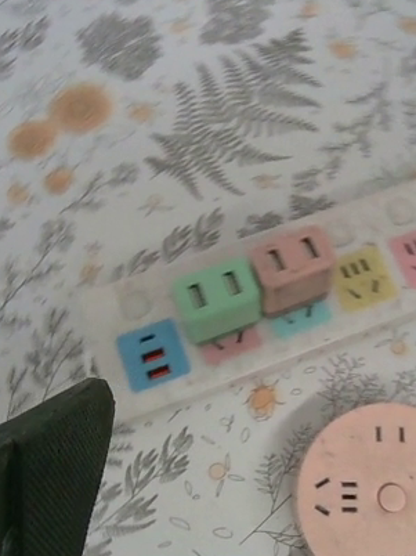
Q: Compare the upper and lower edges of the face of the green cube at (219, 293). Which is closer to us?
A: lower
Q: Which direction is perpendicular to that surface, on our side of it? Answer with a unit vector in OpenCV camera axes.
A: x=-0.09, y=-0.40, z=-0.91
